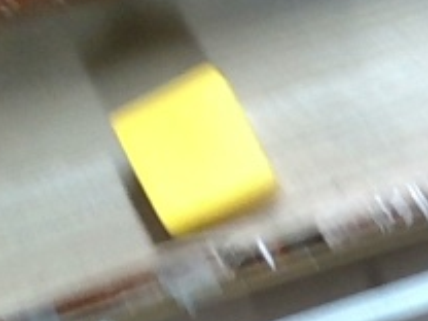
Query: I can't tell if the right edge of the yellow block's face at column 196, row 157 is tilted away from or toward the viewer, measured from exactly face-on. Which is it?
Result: Toward
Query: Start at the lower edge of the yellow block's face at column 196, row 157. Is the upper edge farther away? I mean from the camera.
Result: Yep
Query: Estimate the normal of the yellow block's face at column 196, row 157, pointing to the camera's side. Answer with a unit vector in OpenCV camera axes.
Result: (-0.17, -0.18, -0.97)
